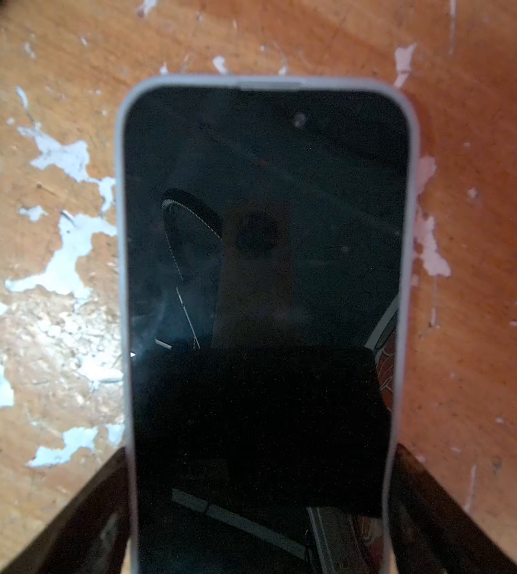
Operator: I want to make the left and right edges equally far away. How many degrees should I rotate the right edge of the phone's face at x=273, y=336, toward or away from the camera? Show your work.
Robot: Normal (right, down, forward): (0.02, 0.12, -0.99)
Result: turn it 4 degrees toward the camera
